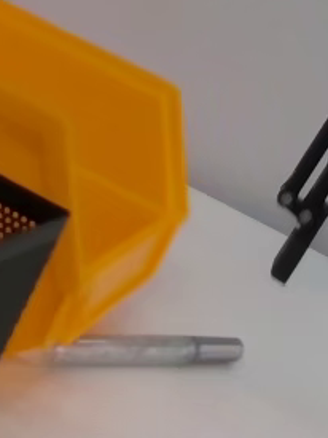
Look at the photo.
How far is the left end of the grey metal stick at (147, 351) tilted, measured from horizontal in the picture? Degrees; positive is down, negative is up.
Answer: 1
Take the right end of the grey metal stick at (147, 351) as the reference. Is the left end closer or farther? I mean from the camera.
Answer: Closer.
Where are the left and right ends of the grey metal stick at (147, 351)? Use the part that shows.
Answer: (47, 353) and (242, 348)
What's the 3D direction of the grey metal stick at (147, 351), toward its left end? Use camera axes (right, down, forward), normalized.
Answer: [-0.80, -0.11, -0.59]
